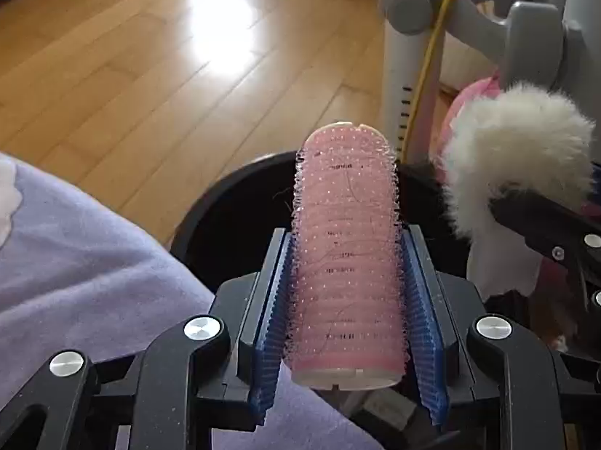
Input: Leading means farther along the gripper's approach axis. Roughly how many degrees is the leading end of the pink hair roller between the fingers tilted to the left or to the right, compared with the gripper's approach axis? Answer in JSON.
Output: {"direction": "left", "degrees": 2}
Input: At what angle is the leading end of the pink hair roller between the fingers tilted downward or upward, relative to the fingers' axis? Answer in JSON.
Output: {"direction": "up", "degrees": 34}
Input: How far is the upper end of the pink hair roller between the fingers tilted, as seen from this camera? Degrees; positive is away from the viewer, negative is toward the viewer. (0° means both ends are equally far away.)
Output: 28
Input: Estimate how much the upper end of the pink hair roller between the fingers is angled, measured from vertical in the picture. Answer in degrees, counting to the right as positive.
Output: -3
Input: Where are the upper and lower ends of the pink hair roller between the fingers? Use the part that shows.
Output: (340, 123) and (354, 390)
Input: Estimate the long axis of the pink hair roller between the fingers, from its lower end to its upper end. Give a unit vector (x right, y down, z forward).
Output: [0.01, -0.87, 0.49]
